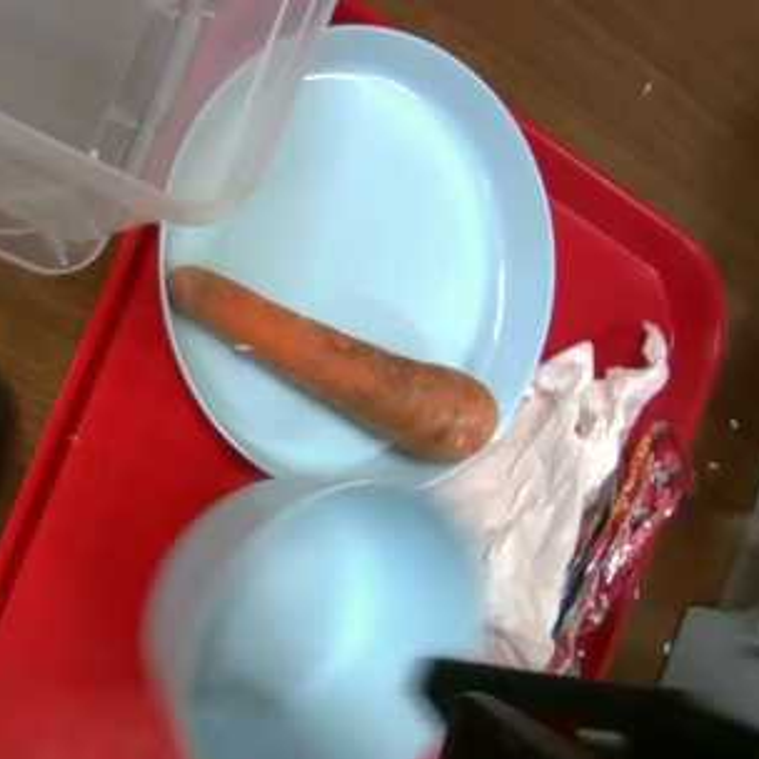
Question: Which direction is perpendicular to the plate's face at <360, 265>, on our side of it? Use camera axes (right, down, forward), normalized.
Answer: (0.61, -0.03, -0.79)

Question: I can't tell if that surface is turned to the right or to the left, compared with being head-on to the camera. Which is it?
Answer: To the right

